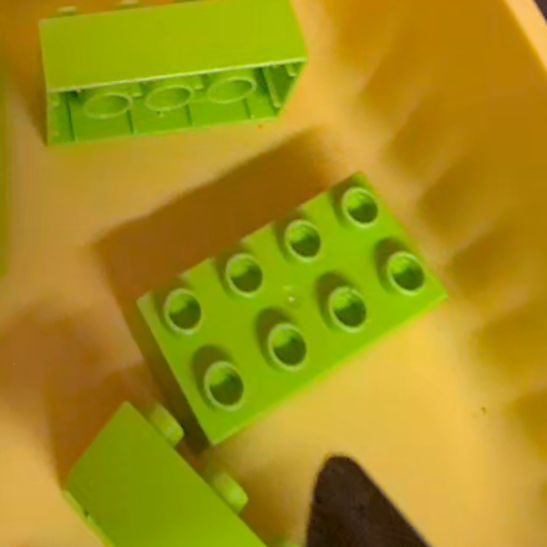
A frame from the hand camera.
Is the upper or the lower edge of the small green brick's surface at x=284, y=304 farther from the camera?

Upper

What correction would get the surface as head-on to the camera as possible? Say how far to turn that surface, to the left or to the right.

Turn it left by 16 degrees

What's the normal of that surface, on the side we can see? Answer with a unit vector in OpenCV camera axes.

(0.25, -0.30, -0.92)

